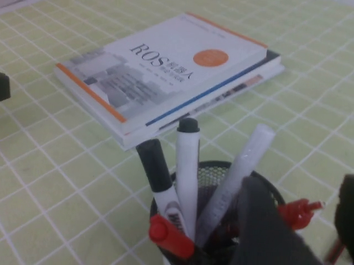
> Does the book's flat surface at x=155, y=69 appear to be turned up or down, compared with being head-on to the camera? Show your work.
Normal (right, down, forward): (-0.05, -0.74, -0.67)
Result: up
